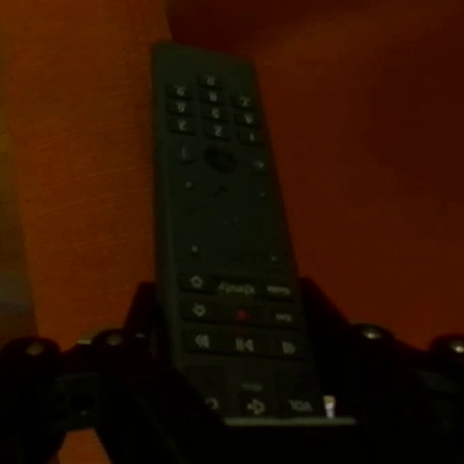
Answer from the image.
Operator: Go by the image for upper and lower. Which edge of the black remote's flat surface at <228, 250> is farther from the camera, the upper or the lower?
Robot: upper
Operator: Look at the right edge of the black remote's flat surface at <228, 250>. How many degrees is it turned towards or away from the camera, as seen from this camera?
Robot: 20° away
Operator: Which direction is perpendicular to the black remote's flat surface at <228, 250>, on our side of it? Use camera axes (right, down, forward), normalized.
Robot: (0.29, -0.55, -0.79)
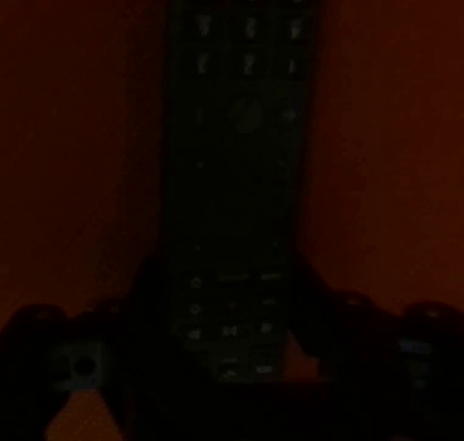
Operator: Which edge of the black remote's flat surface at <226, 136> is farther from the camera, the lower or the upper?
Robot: lower
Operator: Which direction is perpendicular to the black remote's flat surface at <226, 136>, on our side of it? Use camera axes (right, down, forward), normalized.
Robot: (0.33, 0.31, -0.89)
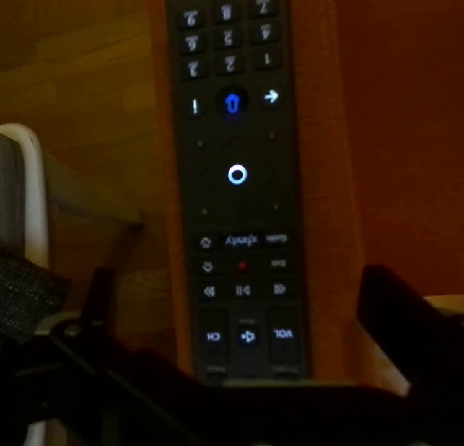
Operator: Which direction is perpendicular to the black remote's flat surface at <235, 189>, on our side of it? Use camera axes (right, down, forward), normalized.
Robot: (-0.06, 0.01, -1.00)
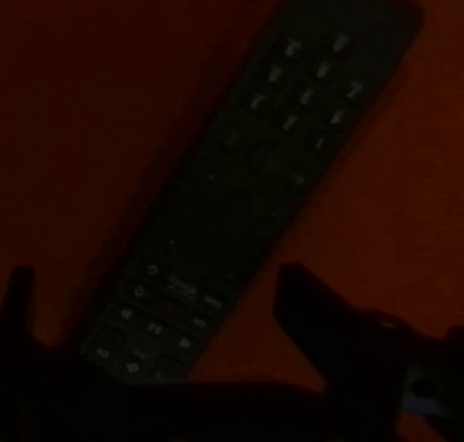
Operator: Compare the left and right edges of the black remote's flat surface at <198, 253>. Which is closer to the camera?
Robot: left
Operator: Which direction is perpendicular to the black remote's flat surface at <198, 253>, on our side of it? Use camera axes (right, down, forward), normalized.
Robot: (0.34, 0.14, -0.93)
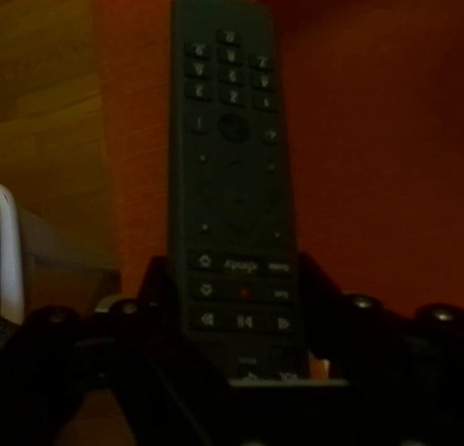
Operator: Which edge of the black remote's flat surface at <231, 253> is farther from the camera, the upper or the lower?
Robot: upper
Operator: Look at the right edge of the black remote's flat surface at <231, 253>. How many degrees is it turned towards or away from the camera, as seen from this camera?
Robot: 20° away
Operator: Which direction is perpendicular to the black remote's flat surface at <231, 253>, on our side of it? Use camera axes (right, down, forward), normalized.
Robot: (0.32, -0.38, -0.87)
